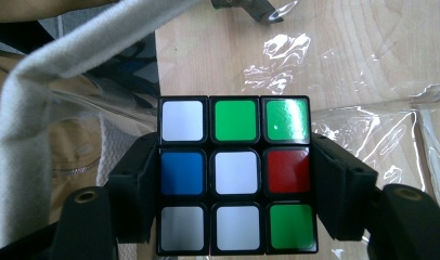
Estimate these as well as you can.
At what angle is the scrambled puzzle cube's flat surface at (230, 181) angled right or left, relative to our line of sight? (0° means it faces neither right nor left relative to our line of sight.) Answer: 5 degrees right.
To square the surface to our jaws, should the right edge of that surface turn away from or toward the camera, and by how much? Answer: 0 degrees.
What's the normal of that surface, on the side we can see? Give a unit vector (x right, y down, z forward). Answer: (0.04, -0.15, -0.99)
